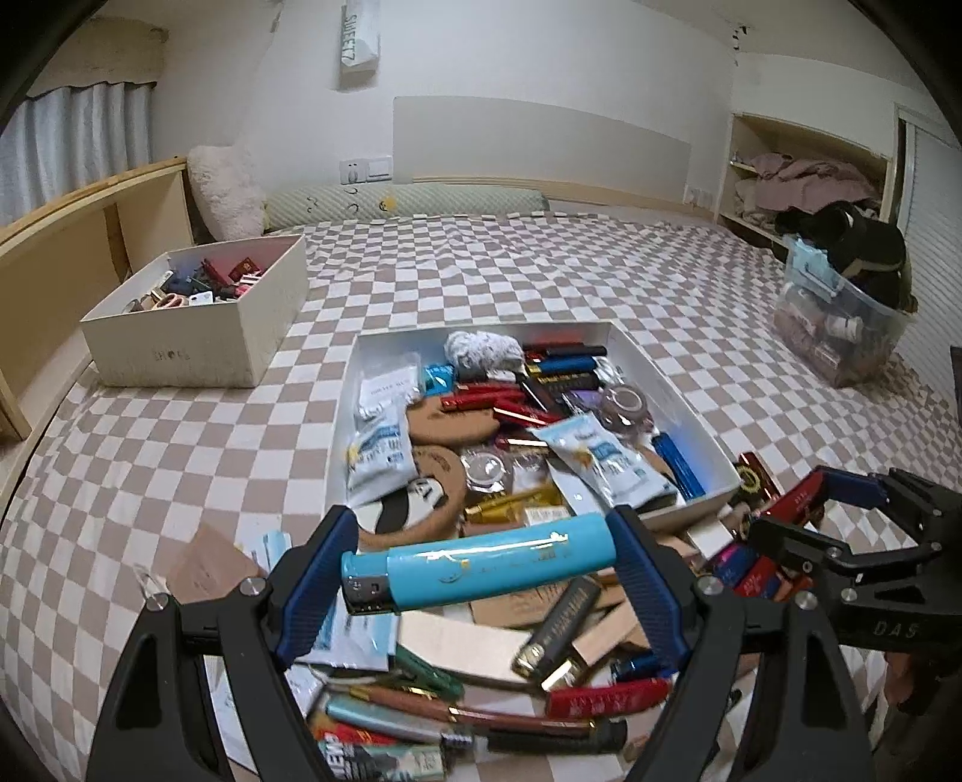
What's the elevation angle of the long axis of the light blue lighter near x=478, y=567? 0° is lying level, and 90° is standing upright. 2°
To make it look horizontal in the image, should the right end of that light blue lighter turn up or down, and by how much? turn it 11° down
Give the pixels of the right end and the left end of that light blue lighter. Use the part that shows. x=611, y=534 and x=342, y=586
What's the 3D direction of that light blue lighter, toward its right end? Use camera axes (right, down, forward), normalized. (0.98, -0.14, 0.17)
